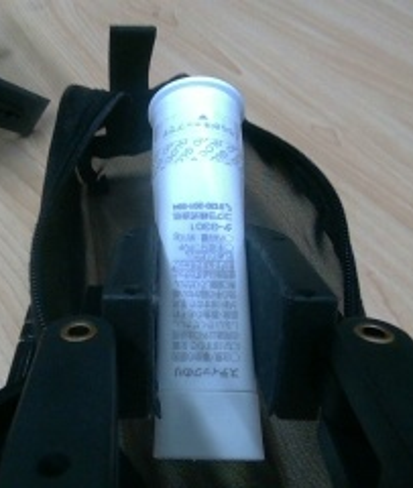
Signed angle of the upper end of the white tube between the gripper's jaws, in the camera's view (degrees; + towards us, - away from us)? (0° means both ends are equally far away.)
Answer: -21
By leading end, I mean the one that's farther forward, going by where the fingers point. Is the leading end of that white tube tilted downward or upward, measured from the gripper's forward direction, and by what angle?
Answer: upward by 52 deg
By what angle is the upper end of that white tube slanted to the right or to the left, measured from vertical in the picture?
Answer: to the left by 1 deg
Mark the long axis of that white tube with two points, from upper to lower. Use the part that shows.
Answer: (202, 76) and (207, 459)
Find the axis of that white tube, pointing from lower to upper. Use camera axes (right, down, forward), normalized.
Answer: (-0.01, -0.94, 0.34)
